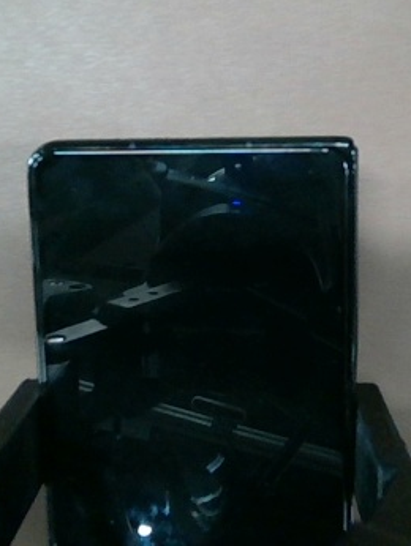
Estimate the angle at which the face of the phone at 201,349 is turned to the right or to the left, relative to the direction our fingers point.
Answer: 1 degree left
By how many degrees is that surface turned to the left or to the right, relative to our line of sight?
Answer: 5 degrees left
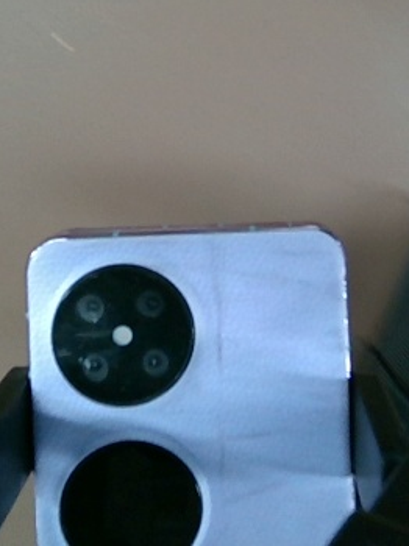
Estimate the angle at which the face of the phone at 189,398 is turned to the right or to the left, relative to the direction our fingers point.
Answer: 4 degrees right
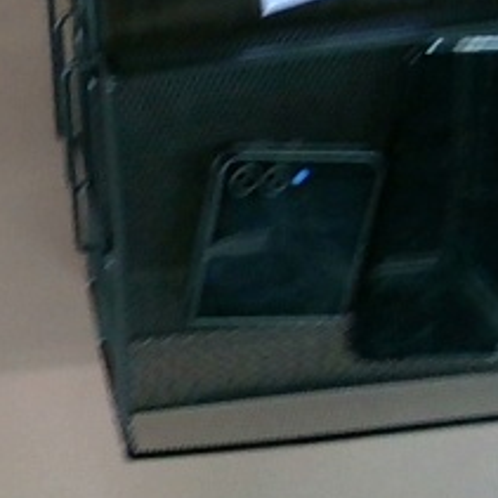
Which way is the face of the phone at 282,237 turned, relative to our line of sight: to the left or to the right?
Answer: Right
